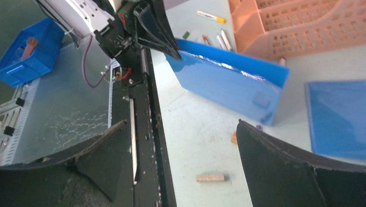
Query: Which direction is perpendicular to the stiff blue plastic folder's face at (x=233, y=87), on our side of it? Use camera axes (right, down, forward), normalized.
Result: [-0.51, 0.82, -0.25]
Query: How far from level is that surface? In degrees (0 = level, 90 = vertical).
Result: 87°
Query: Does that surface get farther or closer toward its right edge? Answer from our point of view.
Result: Closer
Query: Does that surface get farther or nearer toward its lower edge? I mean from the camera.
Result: Farther
